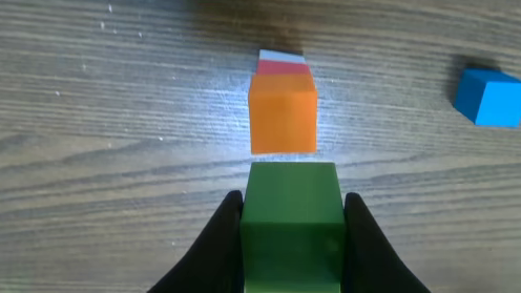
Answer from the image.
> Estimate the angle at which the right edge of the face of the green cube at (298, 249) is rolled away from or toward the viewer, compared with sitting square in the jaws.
1° away
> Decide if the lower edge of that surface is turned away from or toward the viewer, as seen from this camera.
away
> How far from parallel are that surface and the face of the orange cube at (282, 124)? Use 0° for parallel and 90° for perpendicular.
2°
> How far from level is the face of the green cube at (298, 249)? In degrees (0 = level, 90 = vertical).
7°
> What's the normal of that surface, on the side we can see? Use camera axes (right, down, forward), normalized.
(-0.07, 0.34, -0.94)
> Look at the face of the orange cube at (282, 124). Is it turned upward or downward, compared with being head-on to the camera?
down
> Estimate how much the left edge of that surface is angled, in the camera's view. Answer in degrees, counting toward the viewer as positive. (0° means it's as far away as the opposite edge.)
0
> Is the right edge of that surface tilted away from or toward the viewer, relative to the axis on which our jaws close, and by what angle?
1° away
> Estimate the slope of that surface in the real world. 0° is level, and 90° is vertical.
5°
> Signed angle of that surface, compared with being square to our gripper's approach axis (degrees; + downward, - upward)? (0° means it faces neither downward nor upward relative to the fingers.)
-12
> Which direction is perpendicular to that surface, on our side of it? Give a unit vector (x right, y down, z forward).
(-0.06, 0.38, -0.92)
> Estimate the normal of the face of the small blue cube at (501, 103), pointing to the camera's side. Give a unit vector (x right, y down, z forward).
(-0.04, 0.44, -0.90)
